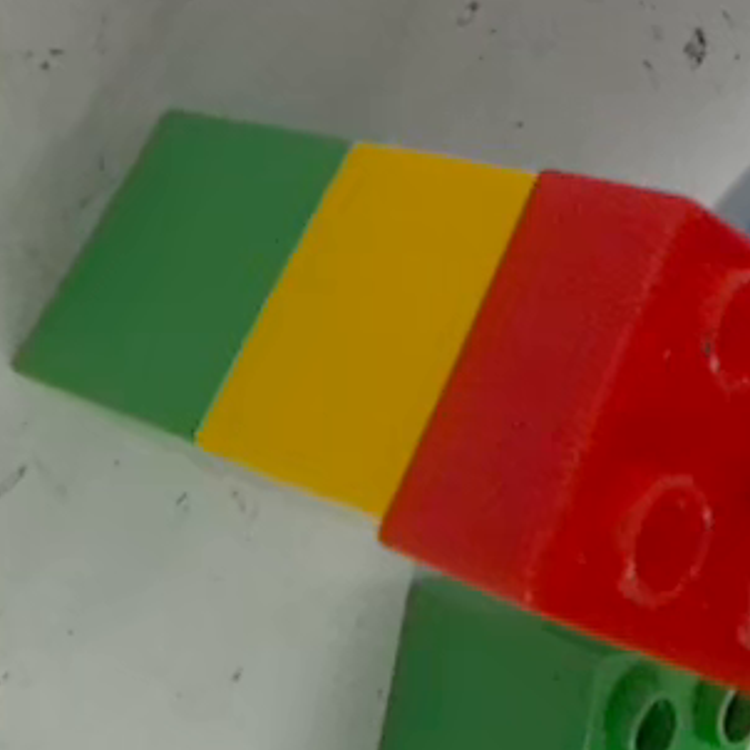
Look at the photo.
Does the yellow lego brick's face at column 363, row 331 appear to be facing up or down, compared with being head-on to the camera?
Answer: Up.
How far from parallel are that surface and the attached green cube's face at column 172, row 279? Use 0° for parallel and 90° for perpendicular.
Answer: 0 degrees.
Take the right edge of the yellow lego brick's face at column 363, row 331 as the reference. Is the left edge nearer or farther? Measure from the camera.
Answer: Farther.
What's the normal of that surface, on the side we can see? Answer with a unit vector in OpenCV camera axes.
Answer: (-0.75, -0.36, -0.56)
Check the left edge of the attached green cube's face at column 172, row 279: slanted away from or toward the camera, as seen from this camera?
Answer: Away.
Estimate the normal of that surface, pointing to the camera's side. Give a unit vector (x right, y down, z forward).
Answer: (-0.75, -0.36, -0.56)
